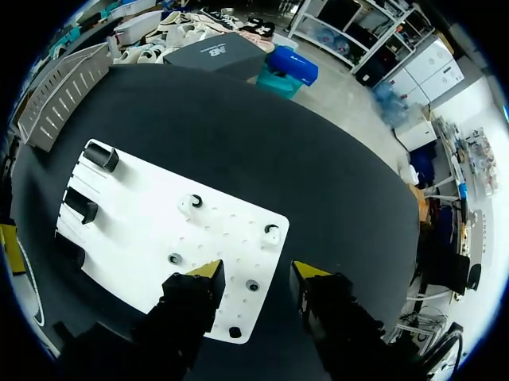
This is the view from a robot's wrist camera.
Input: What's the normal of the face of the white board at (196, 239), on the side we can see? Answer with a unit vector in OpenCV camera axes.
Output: (0.22, -0.25, -0.94)
